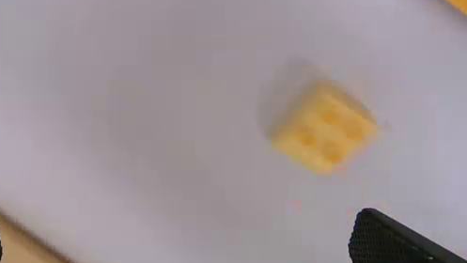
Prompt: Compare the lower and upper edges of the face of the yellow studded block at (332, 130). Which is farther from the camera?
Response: lower

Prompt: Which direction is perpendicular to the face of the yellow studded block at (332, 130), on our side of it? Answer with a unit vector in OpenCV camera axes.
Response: x=-0.09, y=0.52, z=-0.85

